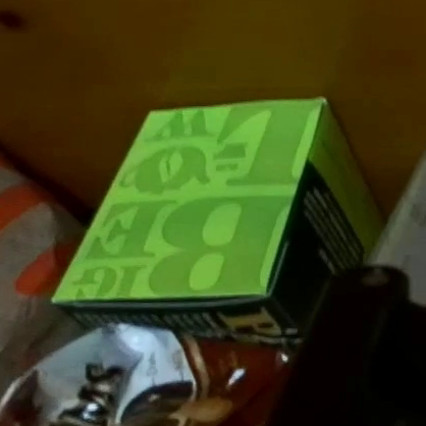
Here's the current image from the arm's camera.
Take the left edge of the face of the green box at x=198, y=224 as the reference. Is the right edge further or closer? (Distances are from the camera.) Closer.
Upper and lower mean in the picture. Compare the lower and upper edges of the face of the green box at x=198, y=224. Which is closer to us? The lower edge.
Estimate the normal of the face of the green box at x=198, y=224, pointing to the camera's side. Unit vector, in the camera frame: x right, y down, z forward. (-0.42, -0.59, -0.69)
